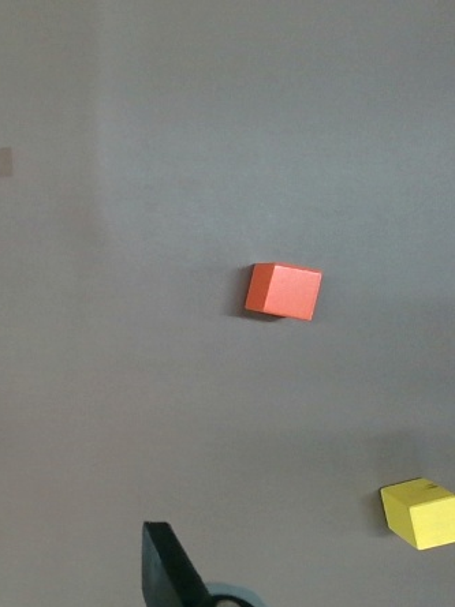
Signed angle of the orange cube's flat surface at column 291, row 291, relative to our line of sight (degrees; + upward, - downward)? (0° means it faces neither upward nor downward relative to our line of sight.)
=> 0
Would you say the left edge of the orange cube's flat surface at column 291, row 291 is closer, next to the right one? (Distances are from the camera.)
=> Yes
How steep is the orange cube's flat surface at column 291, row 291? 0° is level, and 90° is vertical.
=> 3°
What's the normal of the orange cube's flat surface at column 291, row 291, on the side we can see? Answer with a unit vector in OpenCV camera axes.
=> (0.36, 0.02, -0.93)
